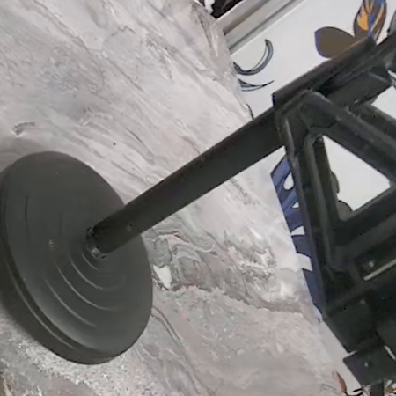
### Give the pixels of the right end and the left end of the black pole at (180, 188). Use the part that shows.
(277, 125) and (92, 246)

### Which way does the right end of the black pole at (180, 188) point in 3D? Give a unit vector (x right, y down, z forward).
[0.77, -0.43, -0.48]

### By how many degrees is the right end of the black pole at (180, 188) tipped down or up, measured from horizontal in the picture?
up by 33 degrees

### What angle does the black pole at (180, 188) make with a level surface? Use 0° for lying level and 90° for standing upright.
85 degrees

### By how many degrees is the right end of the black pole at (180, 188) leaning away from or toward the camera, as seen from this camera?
toward the camera by 31 degrees

